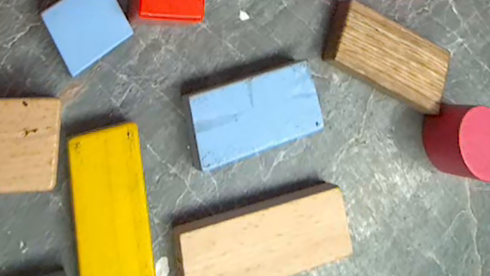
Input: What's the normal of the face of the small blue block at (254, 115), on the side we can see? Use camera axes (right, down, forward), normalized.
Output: x=0.32, y=0.07, z=-0.94
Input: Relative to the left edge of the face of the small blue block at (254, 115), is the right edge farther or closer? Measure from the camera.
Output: farther
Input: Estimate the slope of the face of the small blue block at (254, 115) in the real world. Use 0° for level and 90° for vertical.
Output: 0°
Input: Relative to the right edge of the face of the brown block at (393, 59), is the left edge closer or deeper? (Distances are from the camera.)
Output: closer
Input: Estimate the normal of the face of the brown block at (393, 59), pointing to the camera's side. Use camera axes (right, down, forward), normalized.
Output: x=0.31, y=0.10, z=-0.95
